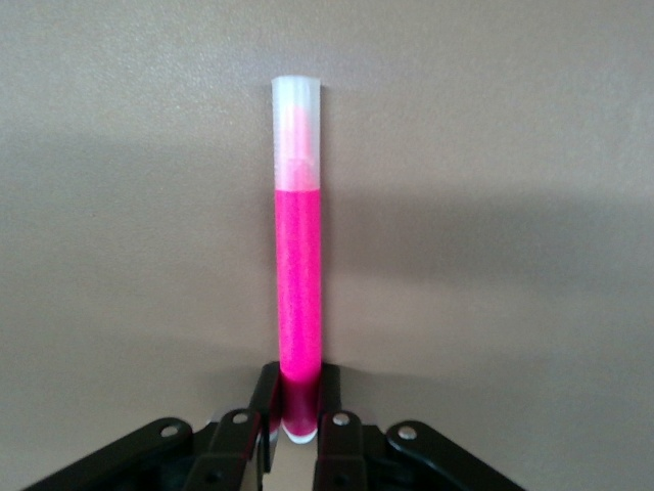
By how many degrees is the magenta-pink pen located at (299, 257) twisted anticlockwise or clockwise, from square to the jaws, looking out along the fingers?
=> 0°
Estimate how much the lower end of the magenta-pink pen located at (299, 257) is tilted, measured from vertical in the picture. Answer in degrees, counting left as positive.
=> -2
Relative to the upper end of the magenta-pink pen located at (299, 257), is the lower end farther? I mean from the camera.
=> yes
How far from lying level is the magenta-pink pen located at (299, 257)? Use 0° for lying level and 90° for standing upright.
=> 2°
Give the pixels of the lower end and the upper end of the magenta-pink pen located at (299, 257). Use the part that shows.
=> (304, 442) and (294, 76)
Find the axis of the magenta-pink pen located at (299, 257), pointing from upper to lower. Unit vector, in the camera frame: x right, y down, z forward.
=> [0.01, 0.98, 0.20]
